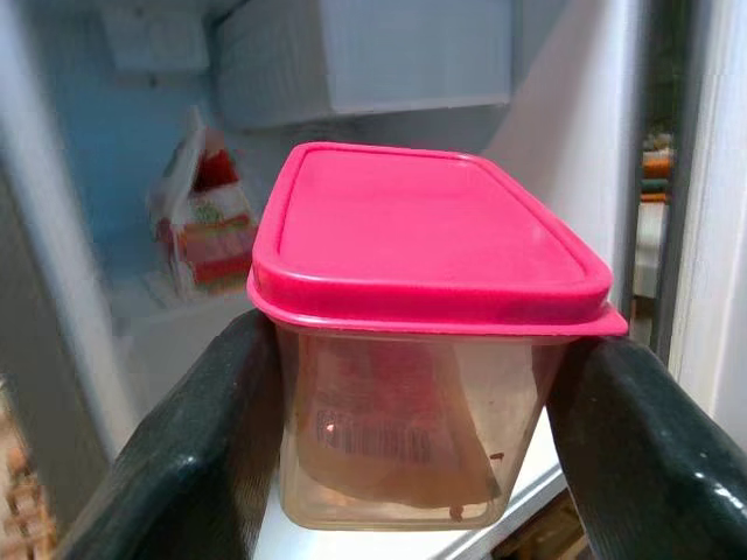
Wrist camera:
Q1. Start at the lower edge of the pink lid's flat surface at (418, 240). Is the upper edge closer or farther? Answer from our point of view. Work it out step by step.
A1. Normal (right, down, forward): (0.08, -0.91, -0.41)
Result: Farther.

